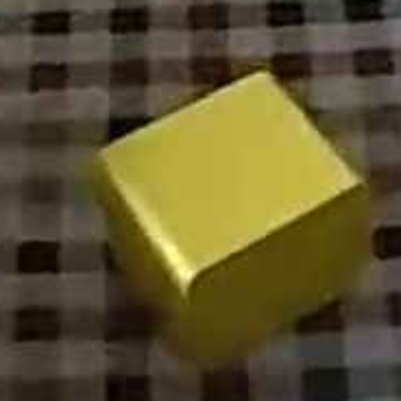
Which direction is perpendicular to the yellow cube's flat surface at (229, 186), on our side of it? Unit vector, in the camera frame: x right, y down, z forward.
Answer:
[-0.08, -0.53, -0.85]
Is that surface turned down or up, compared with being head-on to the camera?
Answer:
up
